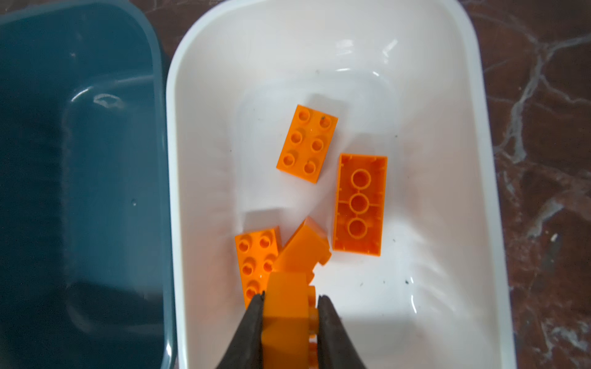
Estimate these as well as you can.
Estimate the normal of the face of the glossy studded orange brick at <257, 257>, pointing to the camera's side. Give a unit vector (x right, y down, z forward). (-0.10, -0.08, -0.99)
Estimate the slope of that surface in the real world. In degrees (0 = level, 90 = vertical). 2 degrees
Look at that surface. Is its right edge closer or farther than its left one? Closer
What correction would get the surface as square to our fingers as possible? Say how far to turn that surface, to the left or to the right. Turn it right by 10 degrees
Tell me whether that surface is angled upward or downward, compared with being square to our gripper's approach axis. Up
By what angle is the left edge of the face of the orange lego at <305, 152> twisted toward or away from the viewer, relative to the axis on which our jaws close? Away by 5 degrees
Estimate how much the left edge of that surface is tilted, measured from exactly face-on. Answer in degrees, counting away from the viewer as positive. 0
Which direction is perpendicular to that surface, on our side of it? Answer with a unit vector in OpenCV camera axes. (-0.05, -0.02, -1.00)
